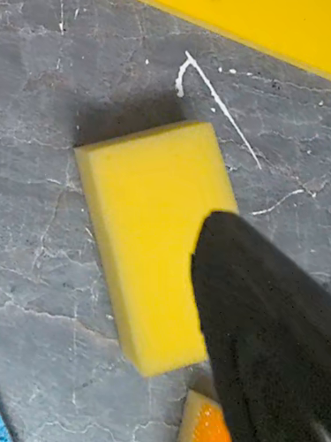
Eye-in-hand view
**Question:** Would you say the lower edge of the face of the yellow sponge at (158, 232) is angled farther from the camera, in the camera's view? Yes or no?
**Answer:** Yes

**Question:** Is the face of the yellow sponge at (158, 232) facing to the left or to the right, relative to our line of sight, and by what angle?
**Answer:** 21° to the right

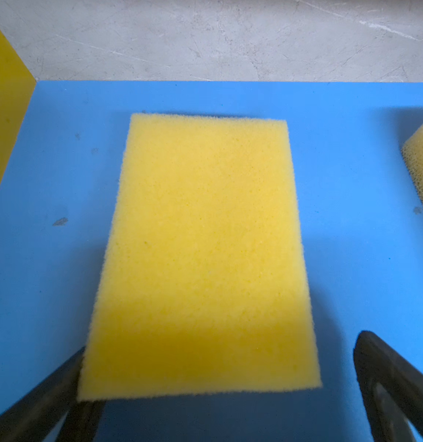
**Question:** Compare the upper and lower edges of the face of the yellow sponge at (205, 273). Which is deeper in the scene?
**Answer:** The upper edge

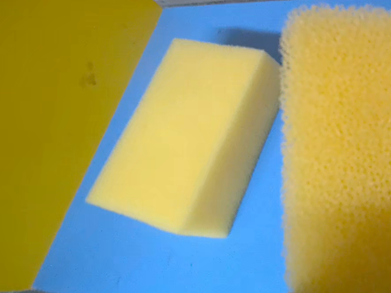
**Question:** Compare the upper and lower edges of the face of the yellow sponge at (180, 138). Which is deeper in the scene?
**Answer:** The upper edge

